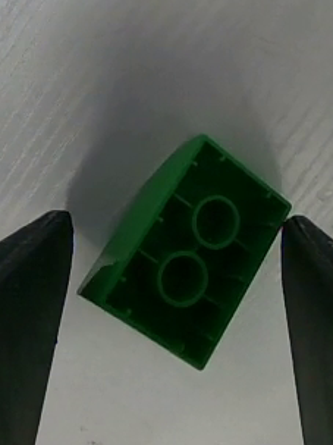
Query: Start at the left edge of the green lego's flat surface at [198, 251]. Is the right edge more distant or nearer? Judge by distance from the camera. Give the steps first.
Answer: Normal (right, down, forward): [0.19, 0.24, -0.95]
Result: more distant
